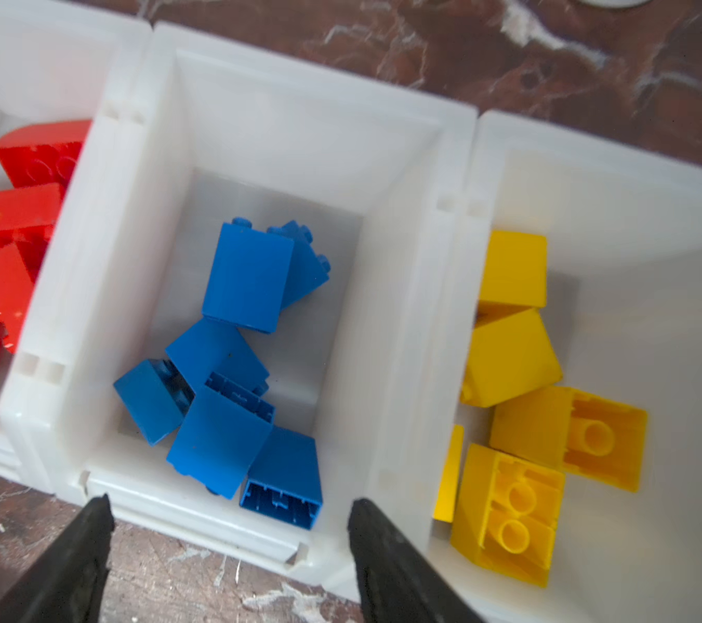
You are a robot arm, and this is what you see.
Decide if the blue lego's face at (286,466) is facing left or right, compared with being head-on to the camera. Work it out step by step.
Normal (right, down, forward): (0.31, -0.91, -0.26)
Result: right
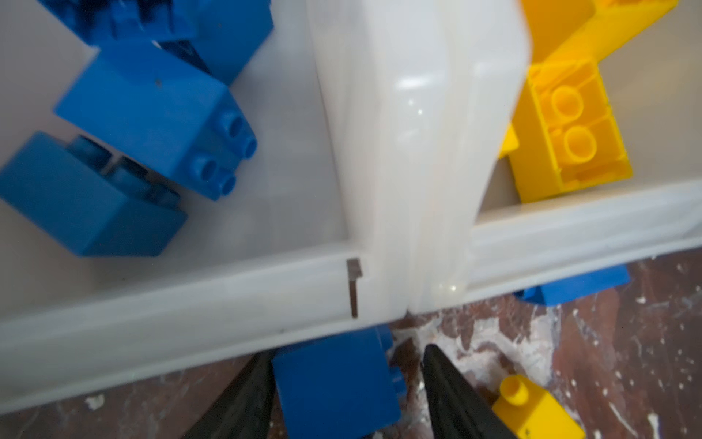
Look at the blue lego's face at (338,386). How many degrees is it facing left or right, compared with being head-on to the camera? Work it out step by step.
Normal (right, down, forward): (0.07, -0.15, -0.99)
Result: right by 2 deg
